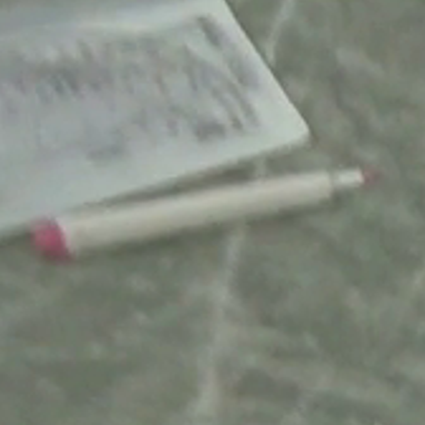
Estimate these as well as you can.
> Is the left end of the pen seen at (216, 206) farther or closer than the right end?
closer
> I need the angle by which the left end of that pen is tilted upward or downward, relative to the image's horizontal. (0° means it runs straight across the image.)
11 degrees down
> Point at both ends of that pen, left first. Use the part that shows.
(33, 241) and (373, 177)
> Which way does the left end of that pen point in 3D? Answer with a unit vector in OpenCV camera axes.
[-0.94, 0.24, -0.23]
